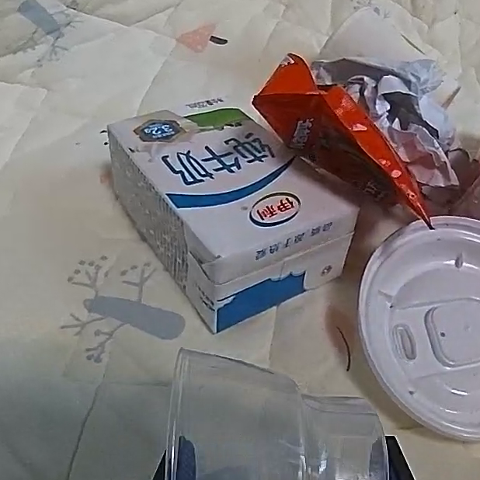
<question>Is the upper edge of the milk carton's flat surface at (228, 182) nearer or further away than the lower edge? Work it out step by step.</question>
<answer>Normal (right, down, forward): (0.04, -0.73, -0.68)
Result: further away</answer>
